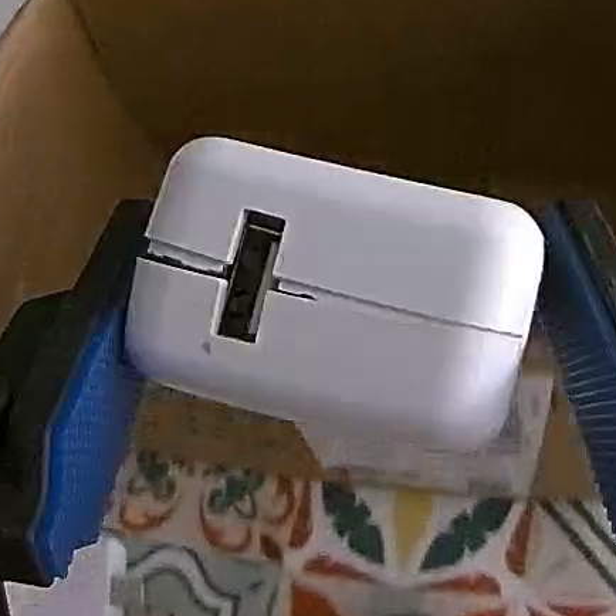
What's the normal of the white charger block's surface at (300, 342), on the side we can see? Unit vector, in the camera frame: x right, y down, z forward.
[-0.19, -0.02, -0.98]
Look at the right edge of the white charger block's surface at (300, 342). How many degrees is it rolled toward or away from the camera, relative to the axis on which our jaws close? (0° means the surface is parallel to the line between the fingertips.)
toward by 8°
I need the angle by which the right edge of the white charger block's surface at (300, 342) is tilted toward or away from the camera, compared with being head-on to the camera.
toward by 12°
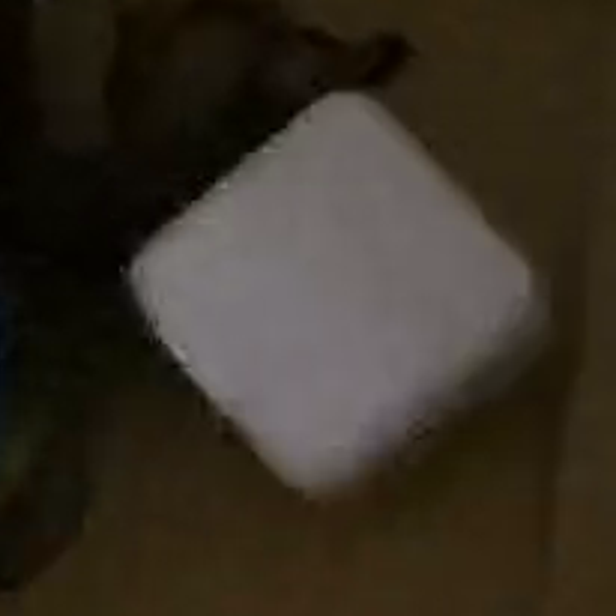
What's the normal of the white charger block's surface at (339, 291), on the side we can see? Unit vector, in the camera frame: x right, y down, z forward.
[-0.13, -0.12, -0.98]
